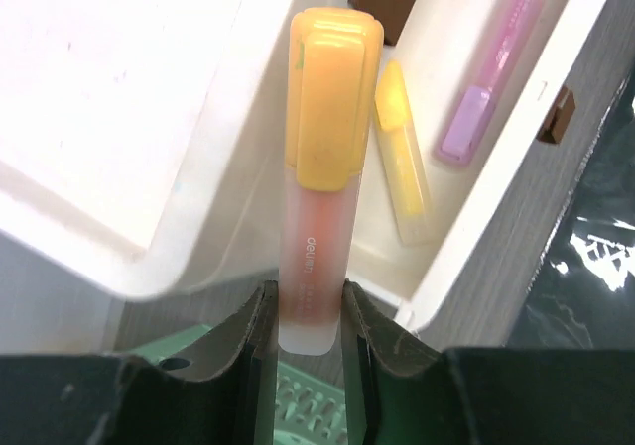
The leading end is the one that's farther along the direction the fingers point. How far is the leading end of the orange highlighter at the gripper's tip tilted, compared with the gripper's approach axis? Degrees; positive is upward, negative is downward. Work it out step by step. Ends: upper (339, 8); lower (302, 354)
Axis, lower to upper (right, down, forward): (0.09, -0.86, -0.50)
Fingers: (-0.01, -0.74, 0.67)
Result: 72
